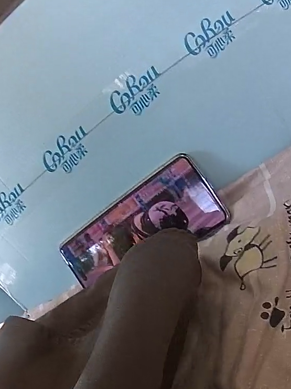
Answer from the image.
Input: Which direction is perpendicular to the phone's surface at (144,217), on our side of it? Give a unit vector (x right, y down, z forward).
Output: x=-0.30, y=-0.03, z=-0.95
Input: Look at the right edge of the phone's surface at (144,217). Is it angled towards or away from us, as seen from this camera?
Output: towards
